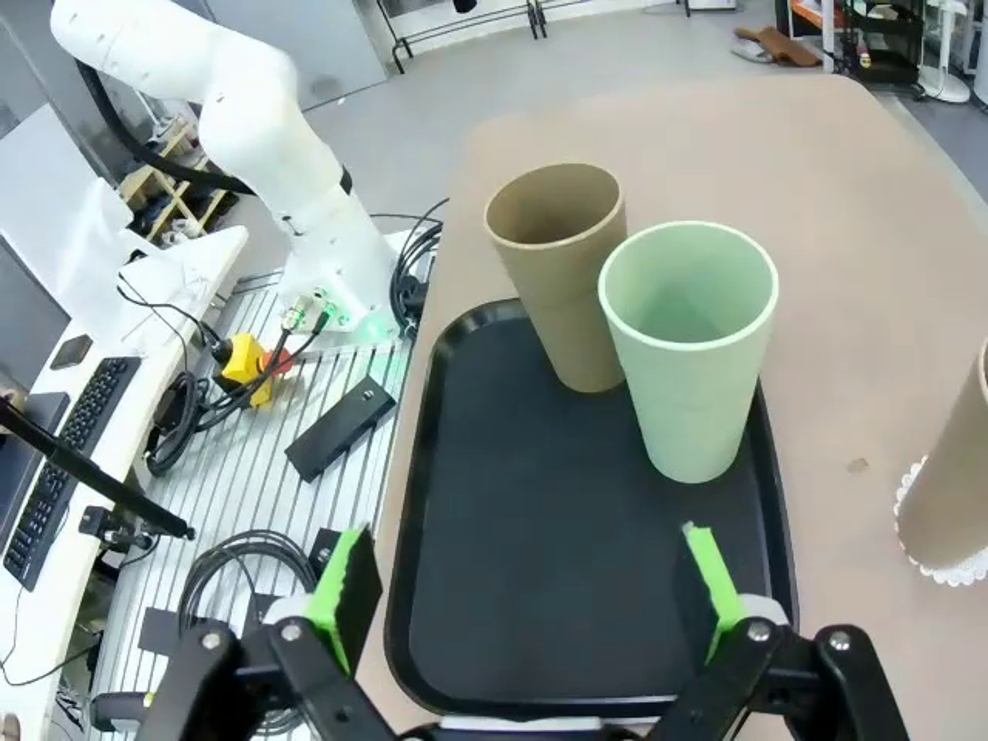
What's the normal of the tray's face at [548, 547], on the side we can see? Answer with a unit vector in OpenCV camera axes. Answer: (-0.30, -0.59, -0.75)
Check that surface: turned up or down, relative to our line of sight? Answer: Up.
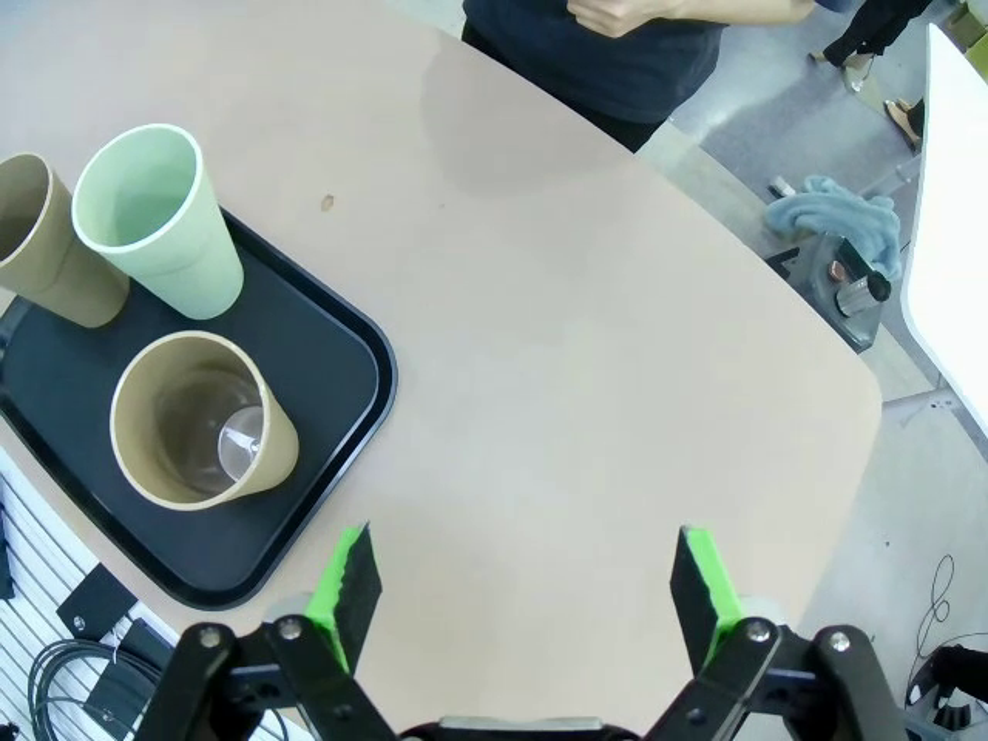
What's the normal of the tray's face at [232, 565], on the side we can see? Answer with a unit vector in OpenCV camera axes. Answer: (0.19, -0.21, -0.96)
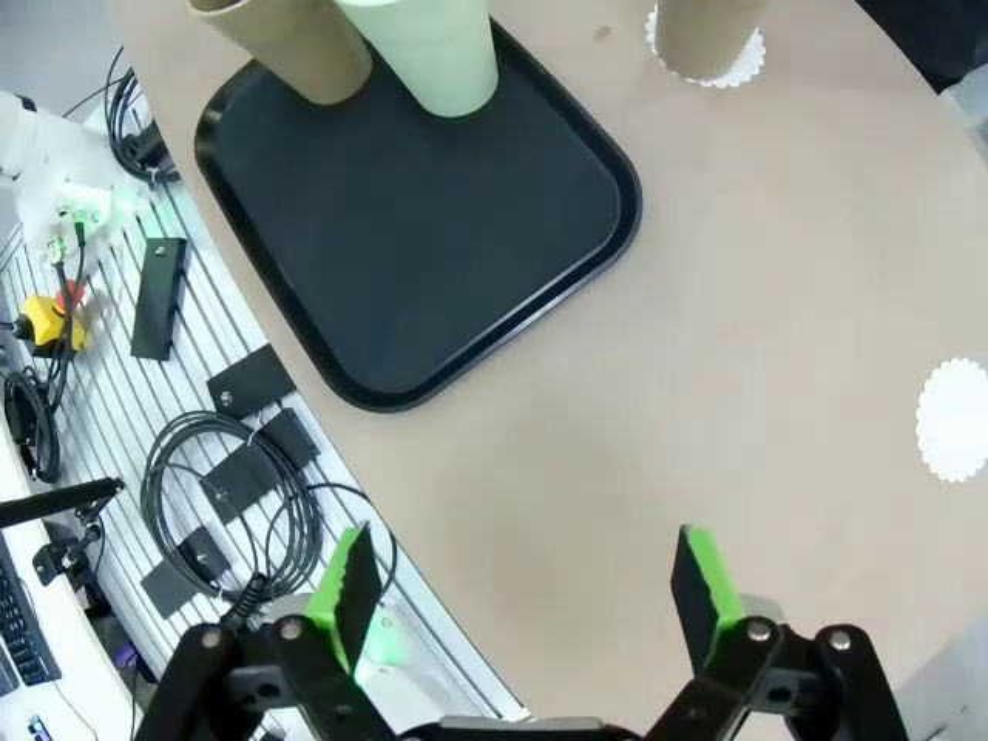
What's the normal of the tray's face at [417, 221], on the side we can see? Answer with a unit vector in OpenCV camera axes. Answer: (-0.15, -0.02, -0.99)
